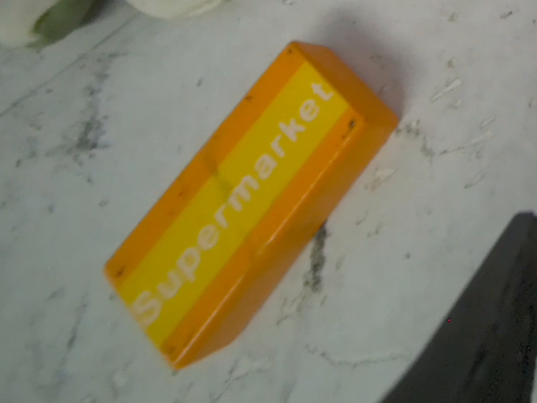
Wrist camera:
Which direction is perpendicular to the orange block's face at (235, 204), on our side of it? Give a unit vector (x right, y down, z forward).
x=-0.63, y=0.10, z=-0.77
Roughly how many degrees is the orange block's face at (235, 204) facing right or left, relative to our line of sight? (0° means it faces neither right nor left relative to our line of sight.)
Left by 41 deg
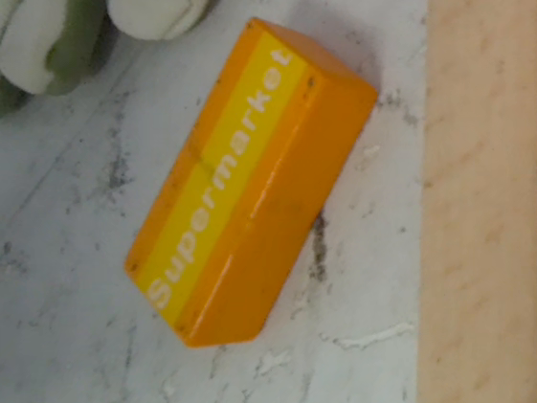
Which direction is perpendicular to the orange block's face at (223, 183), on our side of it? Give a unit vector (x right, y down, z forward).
x=-0.78, y=-0.09, z=-0.61
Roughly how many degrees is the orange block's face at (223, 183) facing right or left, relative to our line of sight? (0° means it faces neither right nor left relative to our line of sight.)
Left by 55 deg
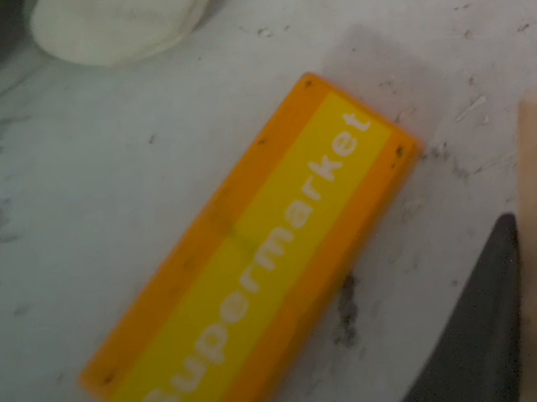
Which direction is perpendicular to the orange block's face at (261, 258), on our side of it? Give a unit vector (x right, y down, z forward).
x=-0.36, y=0.08, z=-0.93
